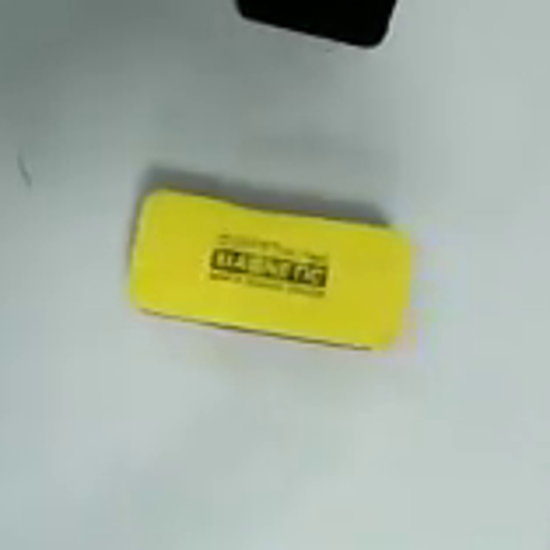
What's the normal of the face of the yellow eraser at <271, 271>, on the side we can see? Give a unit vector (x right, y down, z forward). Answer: (0.01, -0.09, -1.00)
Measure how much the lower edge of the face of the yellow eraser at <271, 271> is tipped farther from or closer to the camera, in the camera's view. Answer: closer by 5 deg
